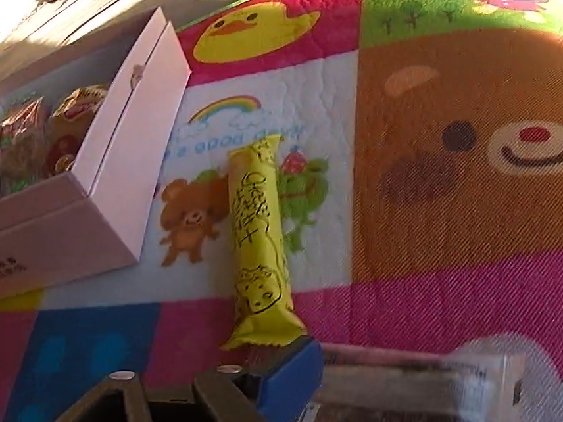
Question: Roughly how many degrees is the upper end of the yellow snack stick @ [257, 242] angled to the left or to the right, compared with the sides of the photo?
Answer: 5° to the left

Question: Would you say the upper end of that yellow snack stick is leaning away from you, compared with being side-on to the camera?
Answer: yep

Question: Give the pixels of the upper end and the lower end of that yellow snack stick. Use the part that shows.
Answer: [251, 136] and [269, 347]

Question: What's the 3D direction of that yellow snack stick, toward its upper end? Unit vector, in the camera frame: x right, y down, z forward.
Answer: x=-0.09, y=-0.71, z=0.69

